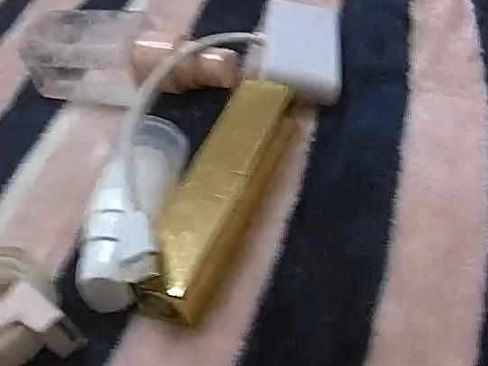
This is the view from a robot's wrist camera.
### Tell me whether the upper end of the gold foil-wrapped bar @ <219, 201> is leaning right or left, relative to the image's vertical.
right

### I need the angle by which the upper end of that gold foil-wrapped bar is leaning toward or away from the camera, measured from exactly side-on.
away from the camera by 34 degrees

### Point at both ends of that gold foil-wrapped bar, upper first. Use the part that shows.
<269, 79> and <165, 322>

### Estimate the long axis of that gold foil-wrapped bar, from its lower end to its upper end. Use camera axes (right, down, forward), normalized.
[0.31, -0.76, 0.57]

